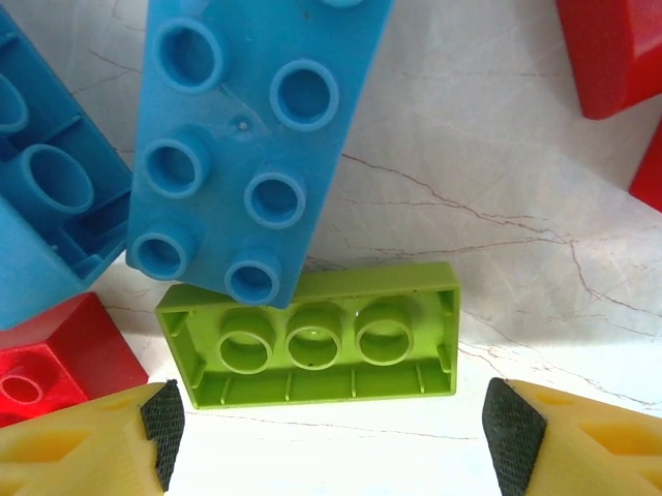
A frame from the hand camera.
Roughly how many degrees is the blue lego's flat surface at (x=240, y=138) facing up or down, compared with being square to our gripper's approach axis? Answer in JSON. {"direction": "down", "degrees": 2}
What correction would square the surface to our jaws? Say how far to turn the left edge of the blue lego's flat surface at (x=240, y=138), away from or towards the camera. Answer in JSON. {"turn": "towards", "degrees": 1}
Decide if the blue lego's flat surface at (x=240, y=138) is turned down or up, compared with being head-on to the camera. down
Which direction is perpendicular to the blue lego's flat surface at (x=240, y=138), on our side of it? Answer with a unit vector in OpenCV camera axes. x=-0.01, y=0.46, z=-0.89
